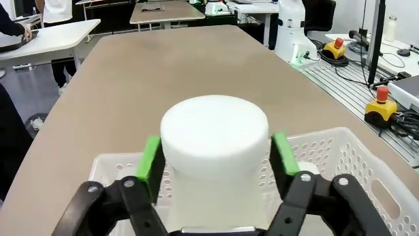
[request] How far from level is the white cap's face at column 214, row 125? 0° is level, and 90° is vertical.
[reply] 1°
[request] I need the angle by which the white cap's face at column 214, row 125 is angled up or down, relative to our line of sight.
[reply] 54° up
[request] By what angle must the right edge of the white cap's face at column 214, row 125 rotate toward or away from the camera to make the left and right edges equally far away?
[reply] Turn it 2° away from the camera
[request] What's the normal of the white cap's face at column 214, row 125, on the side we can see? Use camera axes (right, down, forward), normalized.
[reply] x=-0.03, y=-0.83, z=-0.56
